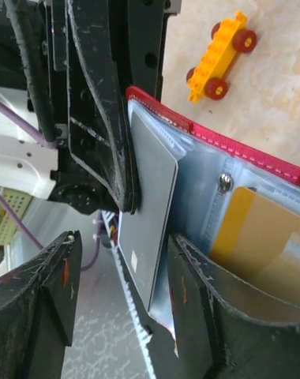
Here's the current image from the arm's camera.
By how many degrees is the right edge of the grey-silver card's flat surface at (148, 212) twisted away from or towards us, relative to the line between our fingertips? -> 70° towards.
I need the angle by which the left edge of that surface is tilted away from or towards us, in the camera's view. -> 67° away.
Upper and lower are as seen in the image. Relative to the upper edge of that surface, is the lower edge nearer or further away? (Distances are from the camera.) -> Further away.
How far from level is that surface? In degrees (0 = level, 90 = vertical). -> 24°.
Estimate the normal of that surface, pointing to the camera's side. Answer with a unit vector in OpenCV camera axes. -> x=-0.91, y=0.09, z=-0.40
